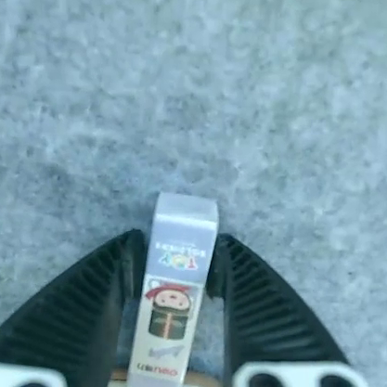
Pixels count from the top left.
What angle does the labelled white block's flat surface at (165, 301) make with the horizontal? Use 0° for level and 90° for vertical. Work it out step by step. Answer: Normal (right, down, forward): (-0.09, 0.39, -0.92)
Up: (0.02, 0.41, -0.91)
Result: 7°.
